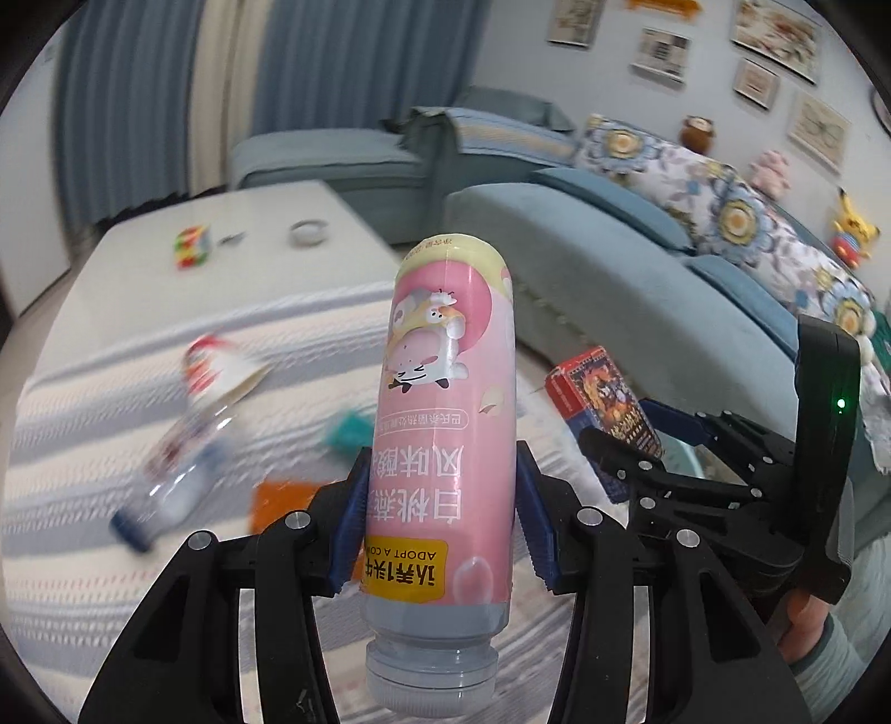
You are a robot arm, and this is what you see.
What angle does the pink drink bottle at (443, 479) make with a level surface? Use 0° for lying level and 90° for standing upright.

21 degrees

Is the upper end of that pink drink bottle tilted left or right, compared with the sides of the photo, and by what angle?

right by 4 degrees

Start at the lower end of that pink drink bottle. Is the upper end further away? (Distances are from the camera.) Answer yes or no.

yes

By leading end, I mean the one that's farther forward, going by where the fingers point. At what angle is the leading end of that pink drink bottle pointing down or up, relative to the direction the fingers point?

up by 49 degrees

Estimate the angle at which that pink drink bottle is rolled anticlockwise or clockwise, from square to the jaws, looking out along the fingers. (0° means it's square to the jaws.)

clockwise by 5 degrees

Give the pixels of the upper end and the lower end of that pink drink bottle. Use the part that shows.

(461, 234) and (425, 717)

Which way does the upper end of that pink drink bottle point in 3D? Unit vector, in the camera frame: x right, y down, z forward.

(0.07, -0.89, 0.45)

